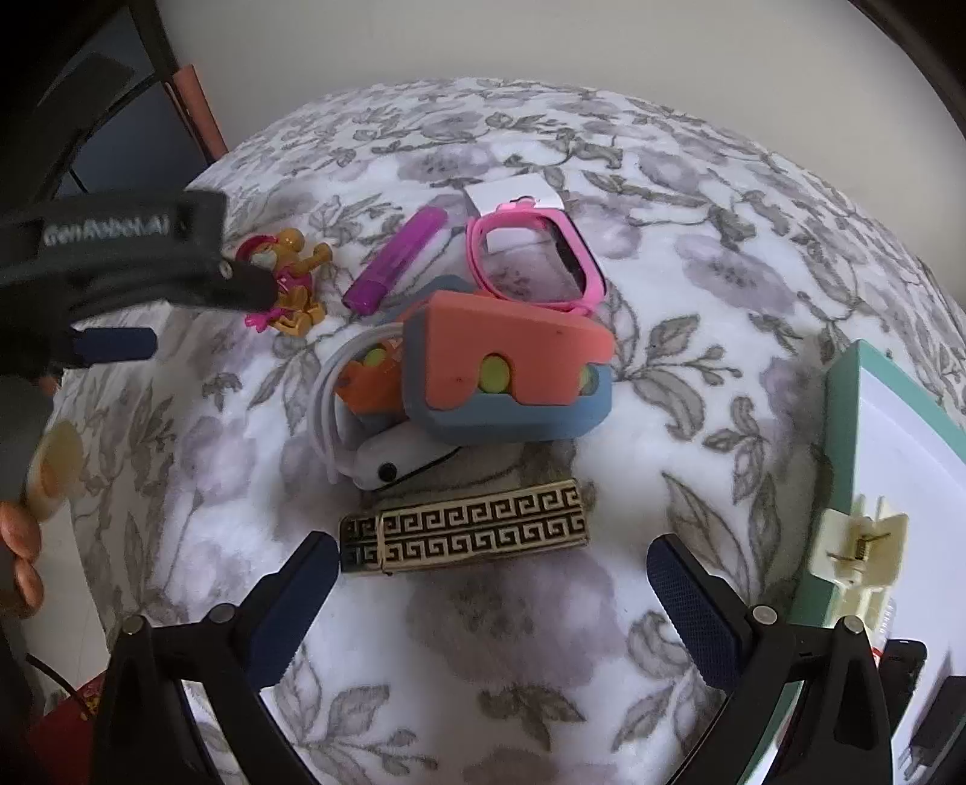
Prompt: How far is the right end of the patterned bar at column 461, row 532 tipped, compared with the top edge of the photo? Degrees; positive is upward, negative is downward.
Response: 9

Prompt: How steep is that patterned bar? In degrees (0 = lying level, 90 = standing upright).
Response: 1 degree.

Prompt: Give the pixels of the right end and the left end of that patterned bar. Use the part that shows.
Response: column 583, row 508 and column 339, row 548

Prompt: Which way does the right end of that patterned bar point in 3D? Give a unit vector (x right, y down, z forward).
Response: [0.98, -0.20, -0.05]

